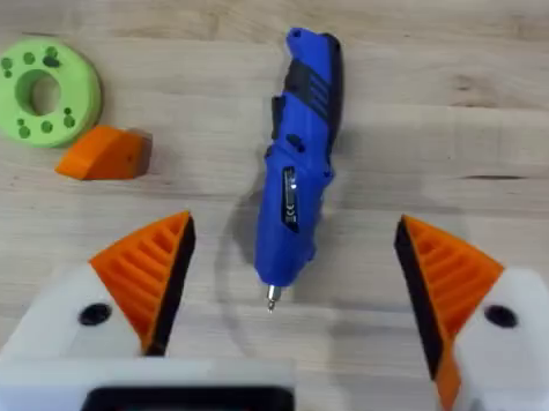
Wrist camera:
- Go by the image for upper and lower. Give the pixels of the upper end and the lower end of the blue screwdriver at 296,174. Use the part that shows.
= 323,31 and 271,311
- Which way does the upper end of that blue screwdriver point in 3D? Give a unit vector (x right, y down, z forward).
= x=0.18, y=-0.98, z=-0.02
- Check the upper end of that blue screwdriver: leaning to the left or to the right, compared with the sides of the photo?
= right
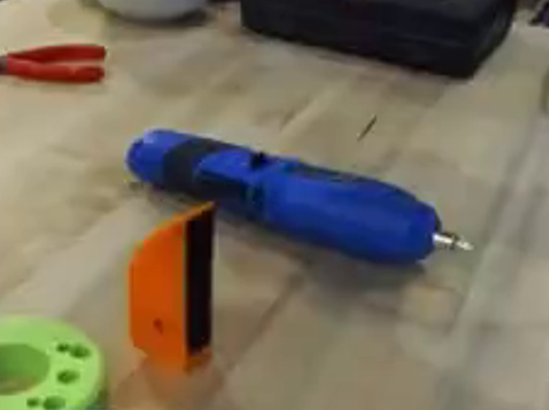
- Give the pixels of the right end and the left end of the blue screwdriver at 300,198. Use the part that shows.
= 469,251 and 130,146
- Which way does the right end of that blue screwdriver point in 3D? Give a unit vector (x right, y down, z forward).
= x=0.86, y=0.27, z=-0.42
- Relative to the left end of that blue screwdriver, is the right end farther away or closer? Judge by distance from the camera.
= closer
